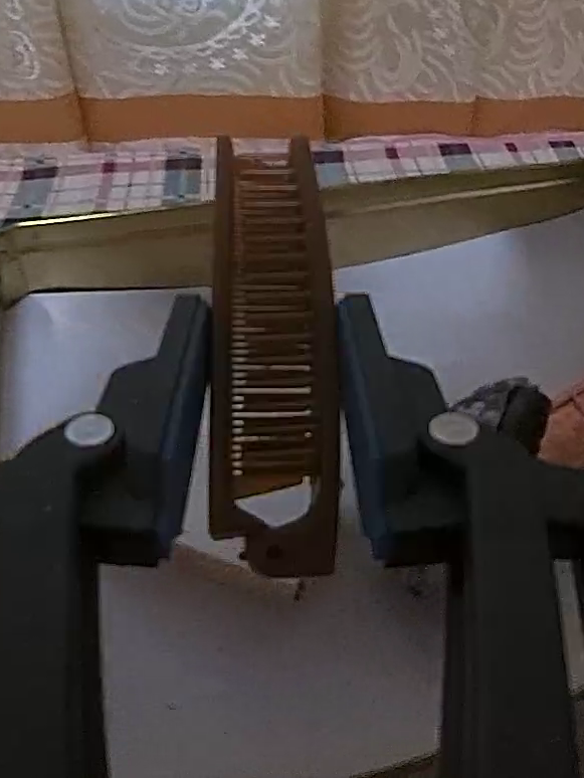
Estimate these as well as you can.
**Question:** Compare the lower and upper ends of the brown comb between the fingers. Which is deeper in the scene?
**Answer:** Upper

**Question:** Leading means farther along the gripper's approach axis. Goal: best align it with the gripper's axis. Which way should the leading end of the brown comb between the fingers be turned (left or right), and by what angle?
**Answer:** Turn it 1° left

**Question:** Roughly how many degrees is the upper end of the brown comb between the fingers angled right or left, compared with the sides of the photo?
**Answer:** 0°

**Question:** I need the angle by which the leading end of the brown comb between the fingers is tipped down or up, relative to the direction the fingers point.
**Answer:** 34° up

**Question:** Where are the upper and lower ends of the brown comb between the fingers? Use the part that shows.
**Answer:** (273,136) and (271,577)

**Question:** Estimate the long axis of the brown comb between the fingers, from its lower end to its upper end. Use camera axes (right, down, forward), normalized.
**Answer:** x=-0.01, y=-0.94, z=0.34

